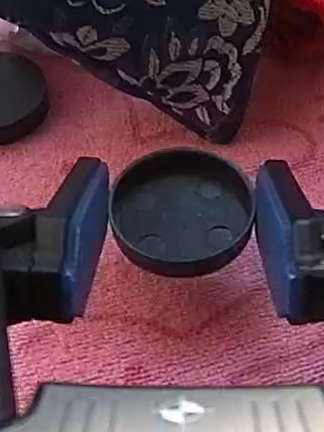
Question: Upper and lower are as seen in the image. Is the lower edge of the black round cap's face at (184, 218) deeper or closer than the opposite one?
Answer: closer

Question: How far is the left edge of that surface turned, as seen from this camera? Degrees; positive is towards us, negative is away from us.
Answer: 0

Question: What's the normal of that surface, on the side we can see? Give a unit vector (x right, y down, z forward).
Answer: [-0.03, -0.29, -0.96]

